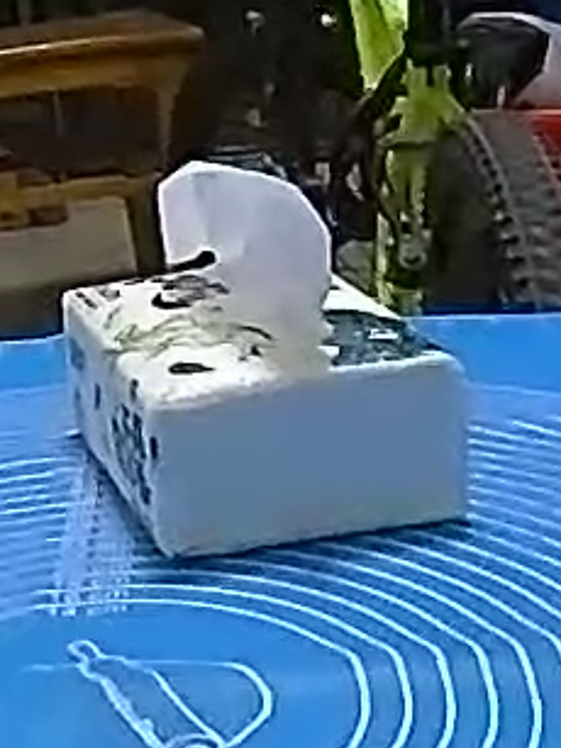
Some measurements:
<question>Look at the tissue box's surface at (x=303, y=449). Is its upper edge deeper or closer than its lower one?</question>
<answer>closer</answer>
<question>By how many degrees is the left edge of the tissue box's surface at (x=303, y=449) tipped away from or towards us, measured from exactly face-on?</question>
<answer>towards us by 17°</answer>
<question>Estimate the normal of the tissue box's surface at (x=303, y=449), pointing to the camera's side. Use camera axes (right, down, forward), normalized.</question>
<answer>x=0.26, y=0.21, z=-0.94</answer>
